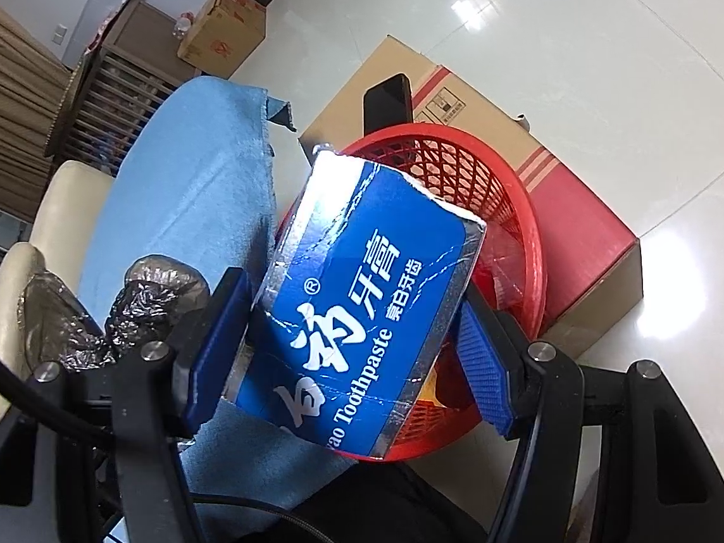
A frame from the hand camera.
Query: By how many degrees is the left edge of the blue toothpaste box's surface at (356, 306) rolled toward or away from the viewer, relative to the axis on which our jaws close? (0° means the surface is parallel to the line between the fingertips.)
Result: away from the viewer by 9°
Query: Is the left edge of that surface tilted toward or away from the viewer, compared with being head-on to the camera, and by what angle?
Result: away from the viewer by 6°
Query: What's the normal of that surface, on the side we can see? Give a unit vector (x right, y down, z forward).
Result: [-0.10, 0.04, -0.99]
